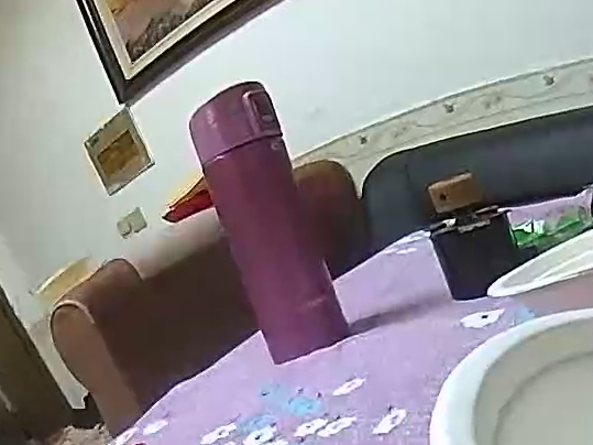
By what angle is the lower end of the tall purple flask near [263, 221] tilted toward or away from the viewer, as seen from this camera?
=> 3 deg toward
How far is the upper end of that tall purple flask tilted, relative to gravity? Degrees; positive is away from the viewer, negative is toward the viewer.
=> 4
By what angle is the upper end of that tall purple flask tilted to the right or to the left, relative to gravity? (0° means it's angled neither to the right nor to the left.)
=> 3 deg right
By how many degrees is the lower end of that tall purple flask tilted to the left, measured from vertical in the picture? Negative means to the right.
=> -20
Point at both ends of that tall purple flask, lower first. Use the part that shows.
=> [312, 352] and [217, 91]
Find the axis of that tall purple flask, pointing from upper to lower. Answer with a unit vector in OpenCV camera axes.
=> [0.35, 0.94, -0.03]
